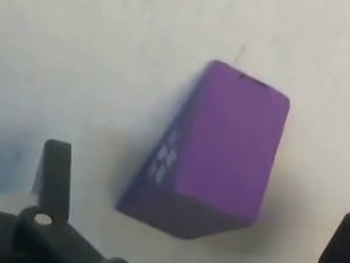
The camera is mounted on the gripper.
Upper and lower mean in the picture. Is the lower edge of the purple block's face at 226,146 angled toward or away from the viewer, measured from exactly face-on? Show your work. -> Normal (right, down, forward): x=0.43, y=-0.19, z=-0.88
Result: Toward the viewer.
